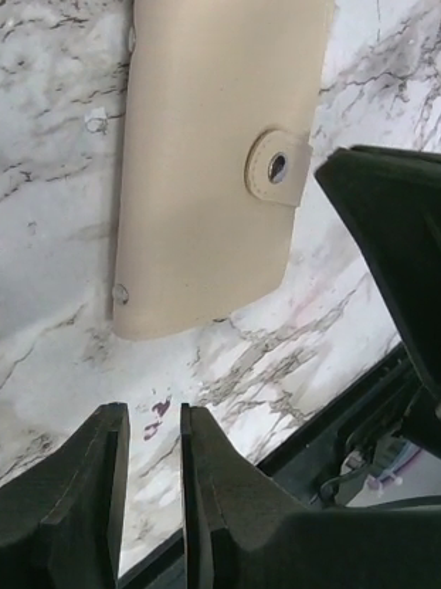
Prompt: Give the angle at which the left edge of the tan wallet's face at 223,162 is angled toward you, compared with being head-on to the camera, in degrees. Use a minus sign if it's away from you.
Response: 45

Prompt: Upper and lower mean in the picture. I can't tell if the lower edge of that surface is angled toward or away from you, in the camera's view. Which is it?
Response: away from me

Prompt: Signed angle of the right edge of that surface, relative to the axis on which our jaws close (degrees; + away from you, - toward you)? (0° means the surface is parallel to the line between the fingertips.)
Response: 40

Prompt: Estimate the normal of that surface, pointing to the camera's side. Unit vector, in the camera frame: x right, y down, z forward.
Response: (0.68, 0.38, -0.62)

